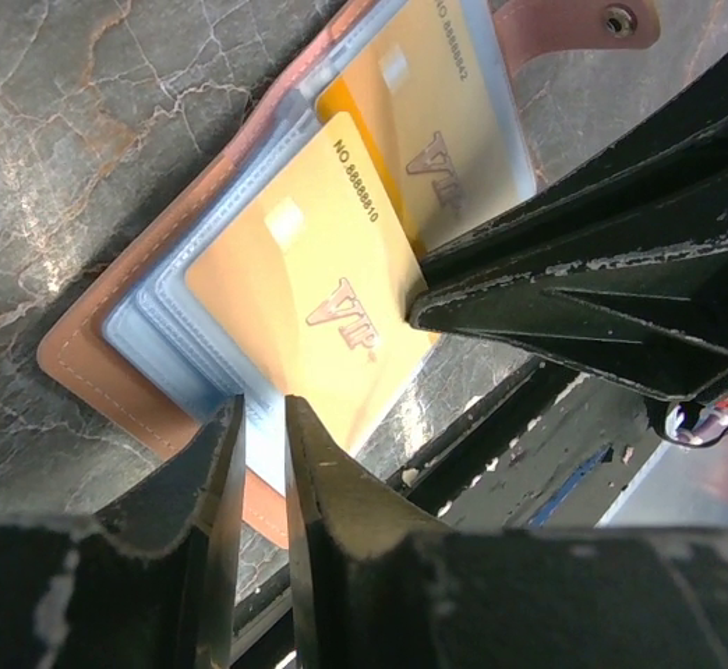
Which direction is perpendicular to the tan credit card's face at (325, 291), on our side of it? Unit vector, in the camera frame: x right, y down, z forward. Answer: [0.70, 0.28, -0.65]
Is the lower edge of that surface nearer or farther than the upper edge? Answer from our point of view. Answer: farther
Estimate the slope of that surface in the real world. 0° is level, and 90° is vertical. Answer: 3 degrees
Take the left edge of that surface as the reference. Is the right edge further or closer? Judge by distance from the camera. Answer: further
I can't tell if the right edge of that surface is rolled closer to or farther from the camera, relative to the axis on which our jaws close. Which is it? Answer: farther from the camera
